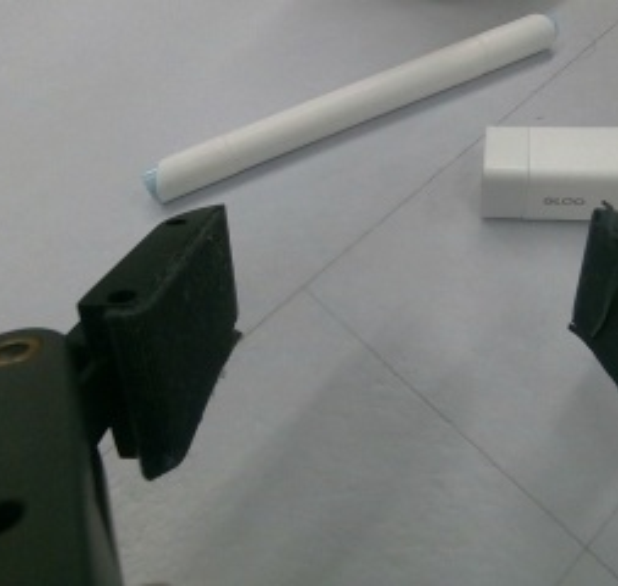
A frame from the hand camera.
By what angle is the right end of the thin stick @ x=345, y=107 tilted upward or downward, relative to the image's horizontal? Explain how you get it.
Ends: right x=555, y=26; left x=146, y=185
Result: Upward by 21 deg
